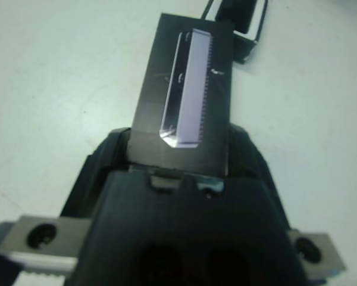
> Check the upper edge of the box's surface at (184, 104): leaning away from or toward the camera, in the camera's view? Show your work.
Normal (right, down, forward): [0.02, -0.32, -0.95]
Result: Away.
